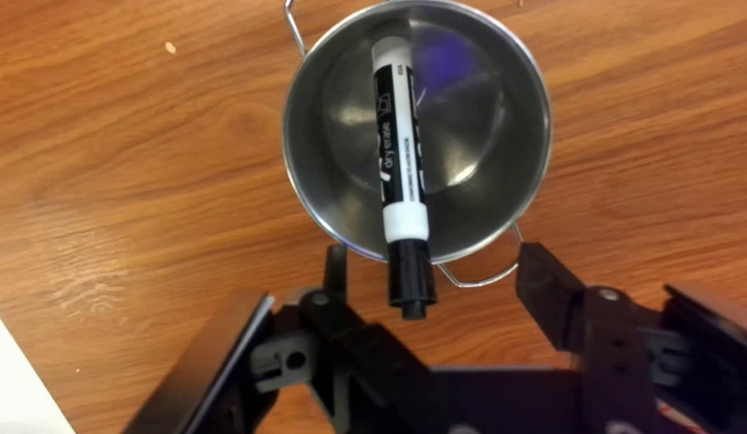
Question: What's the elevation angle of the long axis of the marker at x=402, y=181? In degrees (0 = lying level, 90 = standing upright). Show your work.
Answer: Ends: upper x=391, y=36; lower x=413, y=320
Axis, lower to upper (right, down, forward): [-0.05, -0.95, 0.30]
Up: [-0.06, 0.37, -0.93]
Result: 39°

